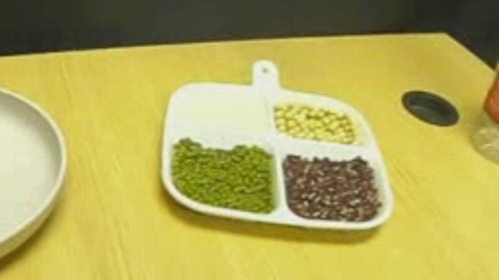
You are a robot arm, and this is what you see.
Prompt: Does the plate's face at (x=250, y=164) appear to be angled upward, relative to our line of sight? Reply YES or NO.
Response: YES

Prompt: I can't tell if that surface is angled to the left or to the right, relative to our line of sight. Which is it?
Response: to the right

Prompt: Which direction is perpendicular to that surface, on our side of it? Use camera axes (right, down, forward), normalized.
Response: x=0.17, y=-0.77, z=-0.61

